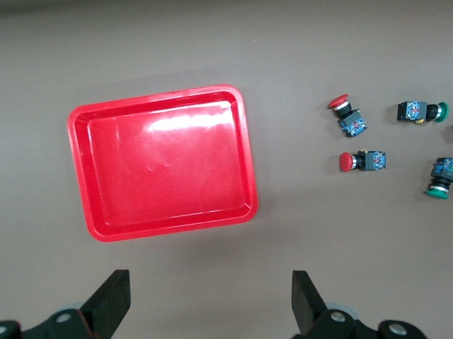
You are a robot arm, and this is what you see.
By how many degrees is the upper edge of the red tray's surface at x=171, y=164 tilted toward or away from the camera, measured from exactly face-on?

toward the camera by 3 degrees

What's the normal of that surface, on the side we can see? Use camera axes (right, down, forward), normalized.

[0.01, 0.07, -1.00]

